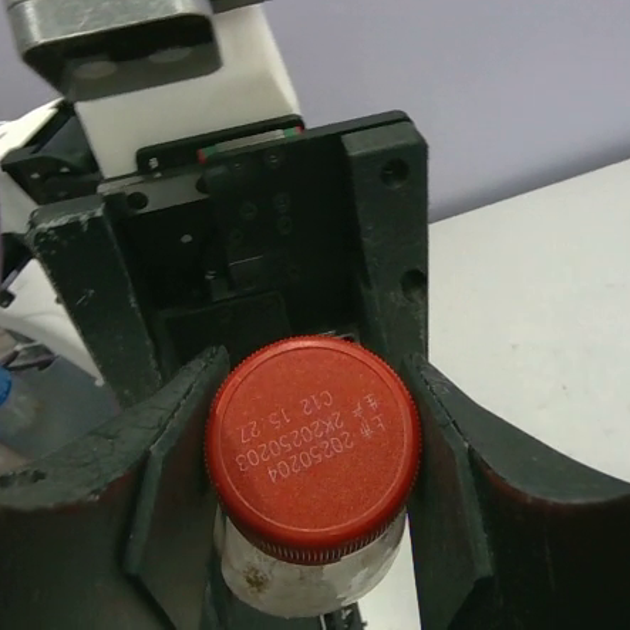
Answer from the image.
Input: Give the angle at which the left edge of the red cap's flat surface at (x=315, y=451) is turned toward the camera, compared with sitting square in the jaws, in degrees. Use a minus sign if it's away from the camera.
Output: -1
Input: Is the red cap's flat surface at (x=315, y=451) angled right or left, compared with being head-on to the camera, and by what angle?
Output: 1 deg left
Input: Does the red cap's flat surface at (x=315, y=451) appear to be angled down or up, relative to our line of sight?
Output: up
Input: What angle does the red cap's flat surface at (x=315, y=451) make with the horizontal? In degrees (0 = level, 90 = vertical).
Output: 16 deg
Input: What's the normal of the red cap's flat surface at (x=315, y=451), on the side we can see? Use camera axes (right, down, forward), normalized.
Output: (-0.02, -0.44, -0.90)
